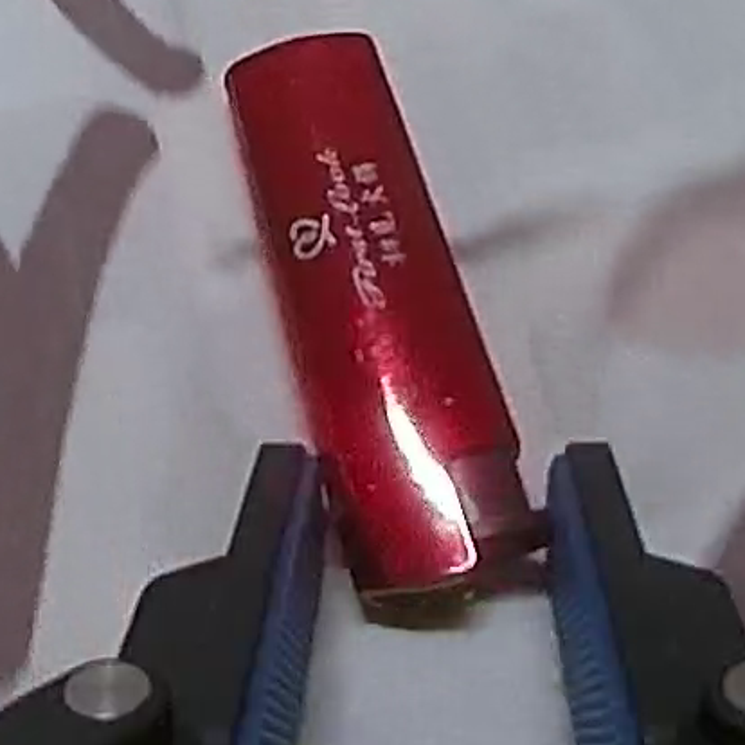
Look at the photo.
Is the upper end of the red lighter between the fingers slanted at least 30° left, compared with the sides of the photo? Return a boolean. False
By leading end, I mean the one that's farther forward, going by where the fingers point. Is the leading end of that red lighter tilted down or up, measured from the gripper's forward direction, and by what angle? 38° up
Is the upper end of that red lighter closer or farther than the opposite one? Farther
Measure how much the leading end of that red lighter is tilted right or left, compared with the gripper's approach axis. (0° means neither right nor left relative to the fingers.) 19° left
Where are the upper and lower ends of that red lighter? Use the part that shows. (299, 38) and (460, 595)
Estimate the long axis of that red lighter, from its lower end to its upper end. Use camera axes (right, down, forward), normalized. (-0.24, -0.86, 0.45)
